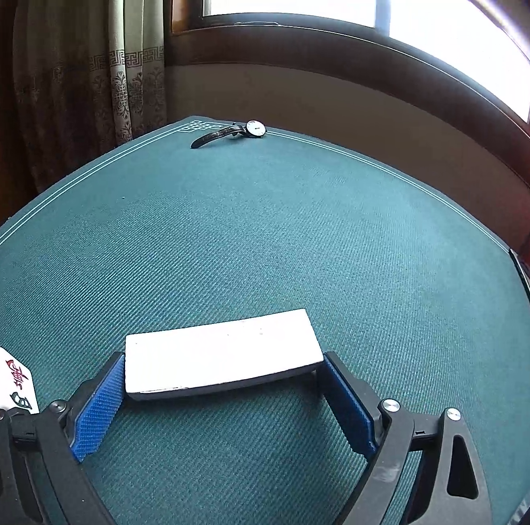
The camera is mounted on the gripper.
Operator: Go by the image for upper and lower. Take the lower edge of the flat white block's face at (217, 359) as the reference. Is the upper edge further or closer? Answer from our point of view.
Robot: Further
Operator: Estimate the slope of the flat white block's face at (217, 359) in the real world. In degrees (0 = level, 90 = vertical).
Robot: 2 deg
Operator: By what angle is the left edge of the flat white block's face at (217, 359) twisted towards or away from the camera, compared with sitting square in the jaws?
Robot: 1 deg away from the camera
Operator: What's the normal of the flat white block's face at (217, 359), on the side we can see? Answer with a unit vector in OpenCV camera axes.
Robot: [0.11, -0.71, -0.69]
